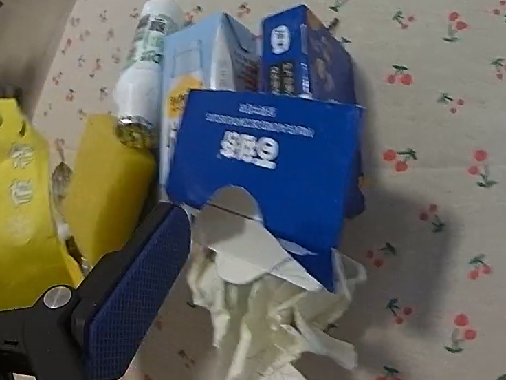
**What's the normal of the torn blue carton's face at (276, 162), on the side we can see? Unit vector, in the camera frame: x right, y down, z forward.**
[-0.68, -0.04, -0.73]

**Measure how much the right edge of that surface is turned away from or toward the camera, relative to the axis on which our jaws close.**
Toward by 27 degrees

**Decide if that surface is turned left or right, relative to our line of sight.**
Left

